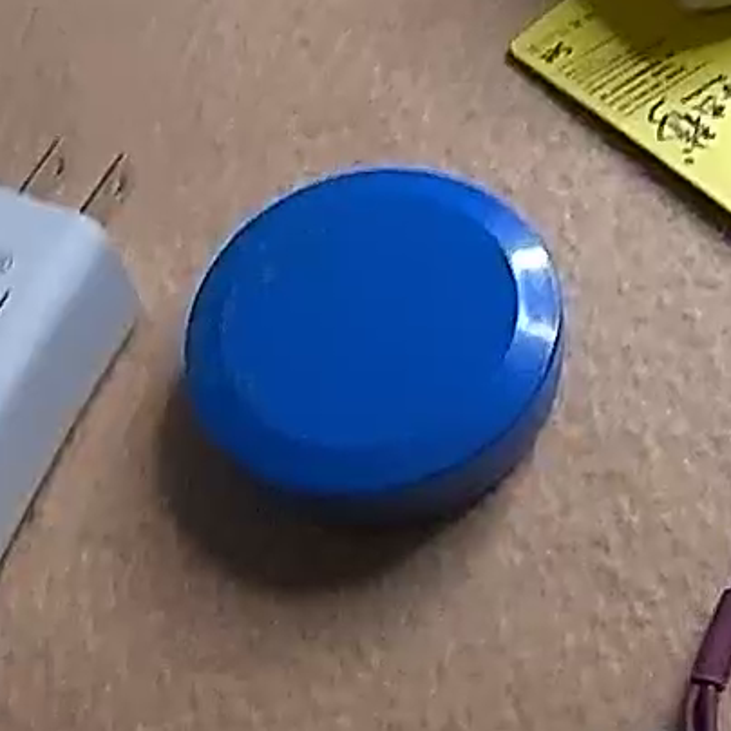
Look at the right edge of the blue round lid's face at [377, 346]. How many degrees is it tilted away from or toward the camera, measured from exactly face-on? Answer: 8° toward the camera
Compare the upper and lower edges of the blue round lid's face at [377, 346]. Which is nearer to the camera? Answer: the lower edge
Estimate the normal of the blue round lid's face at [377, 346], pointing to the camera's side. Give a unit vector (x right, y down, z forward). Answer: [-0.13, -0.50, -0.86]
